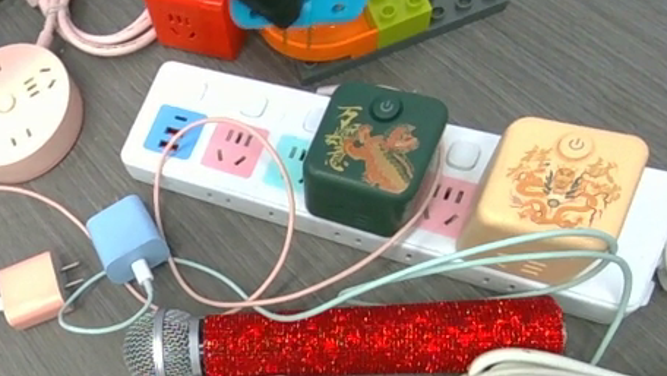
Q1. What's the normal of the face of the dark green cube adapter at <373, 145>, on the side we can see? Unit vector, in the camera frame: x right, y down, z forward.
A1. x=0.00, y=-0.42, z=-0.91

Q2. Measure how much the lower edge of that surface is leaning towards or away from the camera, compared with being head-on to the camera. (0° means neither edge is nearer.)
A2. Towards by 28°

